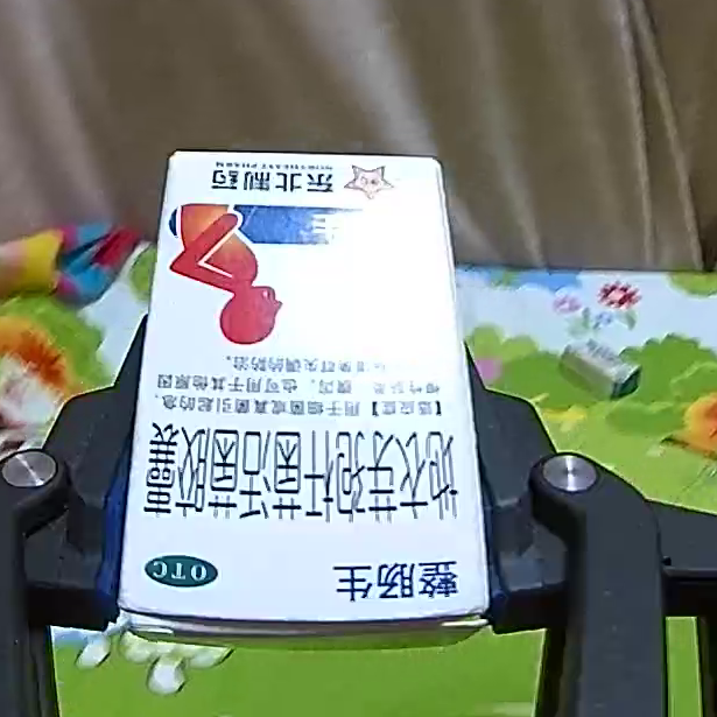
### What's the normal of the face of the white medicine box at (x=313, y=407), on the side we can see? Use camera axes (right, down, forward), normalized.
(0.08, -0.41, -0.91)

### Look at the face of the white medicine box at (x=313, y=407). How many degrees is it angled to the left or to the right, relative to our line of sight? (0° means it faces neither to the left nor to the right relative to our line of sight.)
2° right

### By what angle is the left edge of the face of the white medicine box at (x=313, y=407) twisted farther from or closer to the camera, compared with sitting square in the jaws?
0°

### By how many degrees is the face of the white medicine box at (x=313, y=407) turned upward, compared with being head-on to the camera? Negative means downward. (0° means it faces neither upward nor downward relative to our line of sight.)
20

